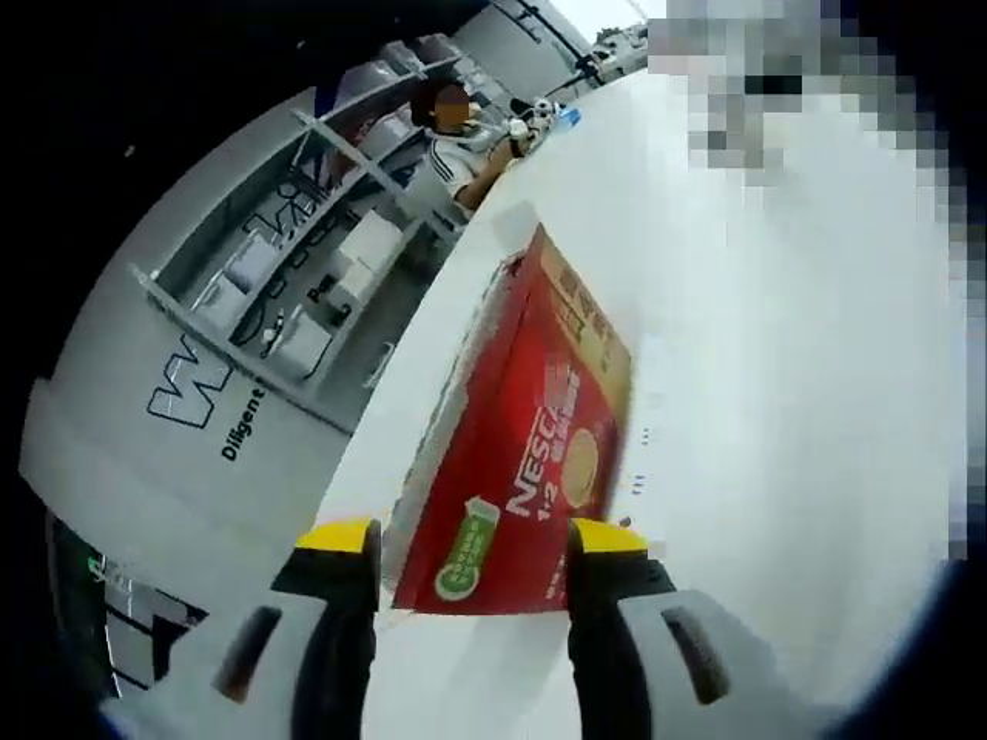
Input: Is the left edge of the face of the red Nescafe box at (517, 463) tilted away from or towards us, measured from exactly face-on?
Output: towards
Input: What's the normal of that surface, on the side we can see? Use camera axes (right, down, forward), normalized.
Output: x=0.72, y=-0.09, z=-0.69
